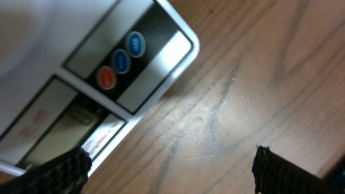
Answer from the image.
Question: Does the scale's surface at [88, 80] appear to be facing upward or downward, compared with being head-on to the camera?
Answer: Downward.

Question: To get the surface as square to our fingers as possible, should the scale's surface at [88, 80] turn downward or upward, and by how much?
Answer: Turn it downward by 6 deg.

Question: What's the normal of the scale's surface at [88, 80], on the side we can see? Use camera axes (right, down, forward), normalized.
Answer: [0.31, 0.33, -0.89]

